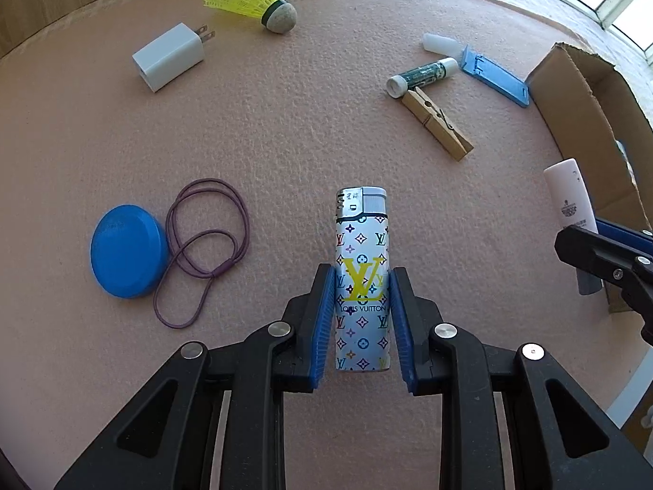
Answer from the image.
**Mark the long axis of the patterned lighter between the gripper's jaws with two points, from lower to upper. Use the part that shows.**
column 358, row 371 and column 364, row 186

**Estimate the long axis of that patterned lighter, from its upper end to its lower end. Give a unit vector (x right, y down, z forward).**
[-0.07, 0.98, -0.19]

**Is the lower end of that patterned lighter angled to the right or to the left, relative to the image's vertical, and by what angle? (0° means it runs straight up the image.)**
Left by 2°

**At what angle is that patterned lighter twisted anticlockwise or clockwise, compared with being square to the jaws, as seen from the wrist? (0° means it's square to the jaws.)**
Clockwise by 2°

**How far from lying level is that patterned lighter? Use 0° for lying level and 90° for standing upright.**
1°

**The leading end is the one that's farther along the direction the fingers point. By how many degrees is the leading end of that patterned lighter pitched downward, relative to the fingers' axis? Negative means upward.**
-54

